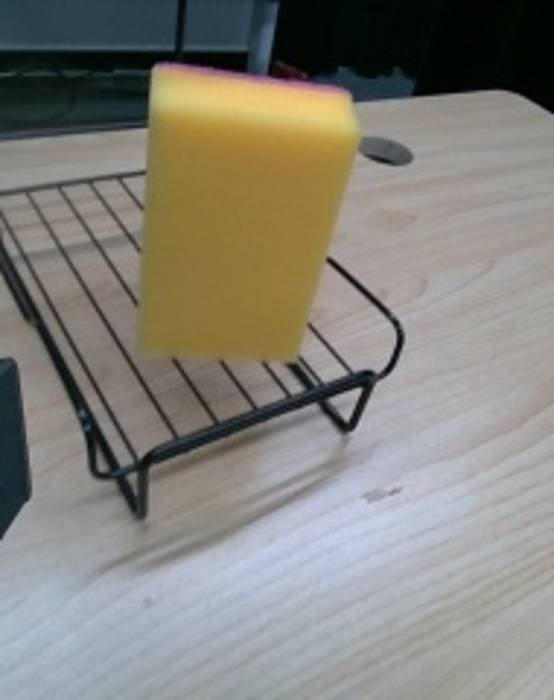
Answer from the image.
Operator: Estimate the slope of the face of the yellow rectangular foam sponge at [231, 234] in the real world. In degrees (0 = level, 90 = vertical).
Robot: 87°
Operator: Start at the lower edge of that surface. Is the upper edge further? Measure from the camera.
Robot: No
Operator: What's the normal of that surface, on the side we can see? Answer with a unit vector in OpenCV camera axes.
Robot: (0.15, 0.68, -0.72)
